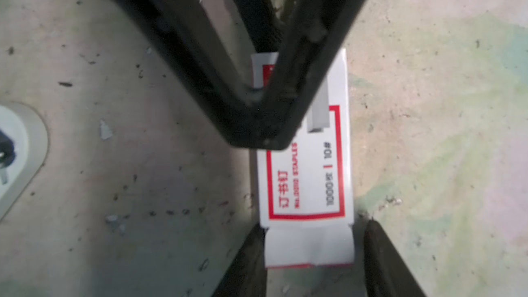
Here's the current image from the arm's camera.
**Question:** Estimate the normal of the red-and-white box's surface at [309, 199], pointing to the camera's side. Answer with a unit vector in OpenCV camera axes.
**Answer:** (-0.13, 0.21, -0.97)

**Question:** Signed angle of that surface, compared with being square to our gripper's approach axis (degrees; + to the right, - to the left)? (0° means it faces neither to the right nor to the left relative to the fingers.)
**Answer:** 3

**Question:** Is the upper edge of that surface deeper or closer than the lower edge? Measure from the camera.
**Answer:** closer

